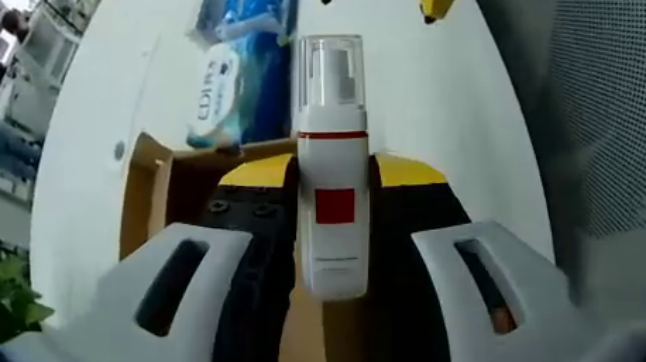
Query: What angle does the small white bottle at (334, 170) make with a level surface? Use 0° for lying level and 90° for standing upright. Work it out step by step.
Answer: Ends: upper (334, 35); lower (333, 300)
Axis, lower to upper (right, down, forward): x=0.01, y=-1.00, z=-0.09
Up: x=-0.39, y=-0.15, z=-0.91
Result: 14 deg
